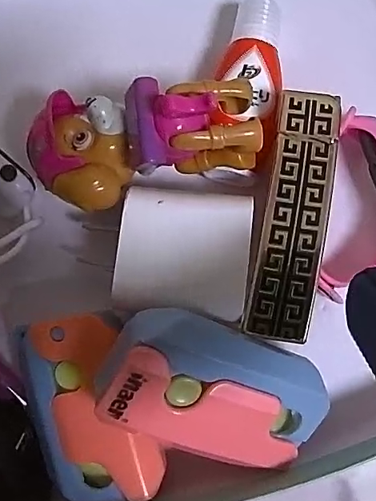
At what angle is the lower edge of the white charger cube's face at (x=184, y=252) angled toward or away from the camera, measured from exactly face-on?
Toward by 7 deg

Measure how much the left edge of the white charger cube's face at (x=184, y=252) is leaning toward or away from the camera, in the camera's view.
Away by 3 deg

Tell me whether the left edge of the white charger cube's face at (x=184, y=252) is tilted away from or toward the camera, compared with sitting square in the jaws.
Away

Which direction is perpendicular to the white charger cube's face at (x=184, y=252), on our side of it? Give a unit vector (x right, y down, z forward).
(-0.05, -0.13, -0.99)

